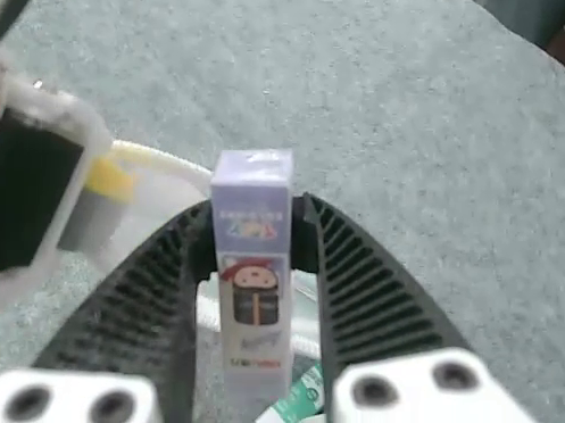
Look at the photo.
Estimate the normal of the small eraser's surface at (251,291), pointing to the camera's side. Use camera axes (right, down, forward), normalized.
(-0.03, 0.48, -0.88)
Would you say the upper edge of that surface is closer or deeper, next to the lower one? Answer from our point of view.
Closer
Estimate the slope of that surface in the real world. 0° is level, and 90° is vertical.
57°
